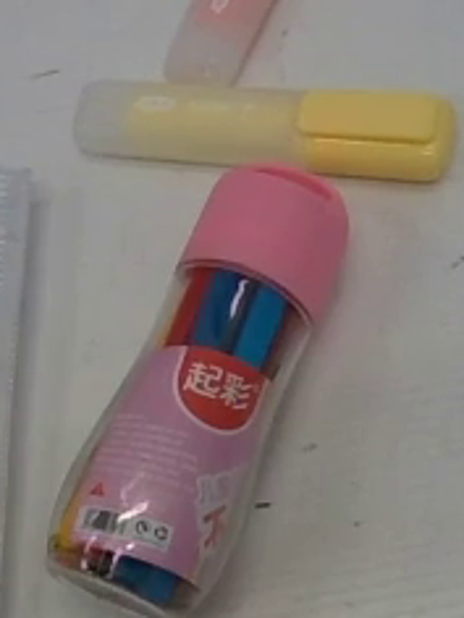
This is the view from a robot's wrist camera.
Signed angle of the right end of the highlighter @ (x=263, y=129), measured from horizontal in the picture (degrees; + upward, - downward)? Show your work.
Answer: Ends: right (x=455, y=141); left (x=74, y=118)
Result: -3
